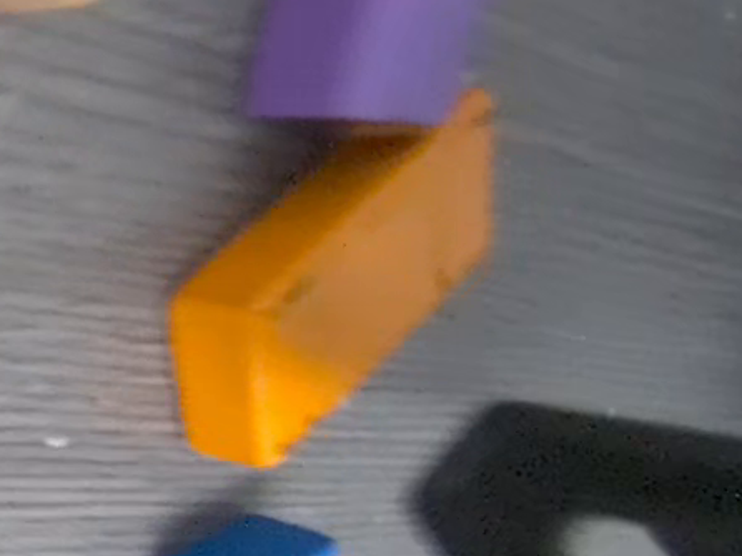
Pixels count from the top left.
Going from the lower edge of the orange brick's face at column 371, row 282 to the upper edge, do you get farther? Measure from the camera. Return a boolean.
false
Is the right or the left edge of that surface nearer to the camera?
the left edge
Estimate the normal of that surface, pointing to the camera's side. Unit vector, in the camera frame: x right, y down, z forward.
x=0.89, y=0.19, z=-0.42
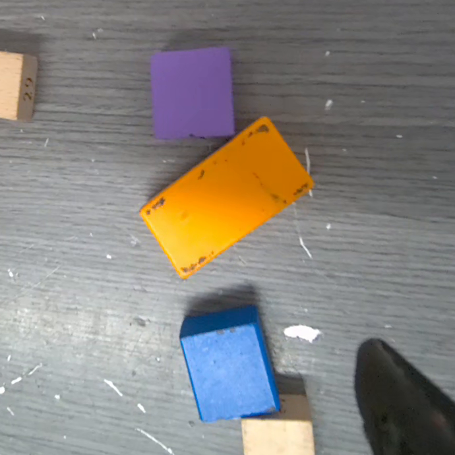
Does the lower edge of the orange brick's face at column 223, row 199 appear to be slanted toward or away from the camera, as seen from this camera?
away from the camera
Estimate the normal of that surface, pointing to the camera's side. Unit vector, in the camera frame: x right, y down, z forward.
x=-0.02, y=0.25, z=-0.97
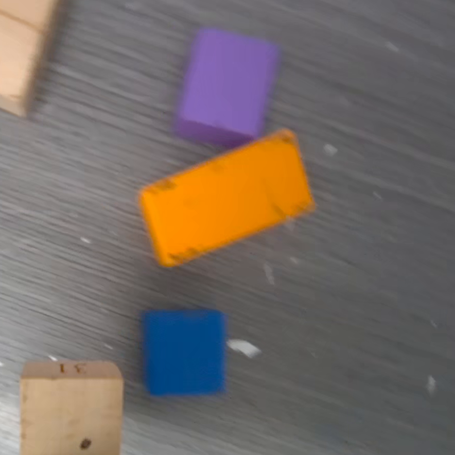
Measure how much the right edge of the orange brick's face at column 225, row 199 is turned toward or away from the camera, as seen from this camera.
away from the camera by 22 deg
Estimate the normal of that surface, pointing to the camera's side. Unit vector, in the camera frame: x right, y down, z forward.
x=0.38, y=-0.09, z=-0.92
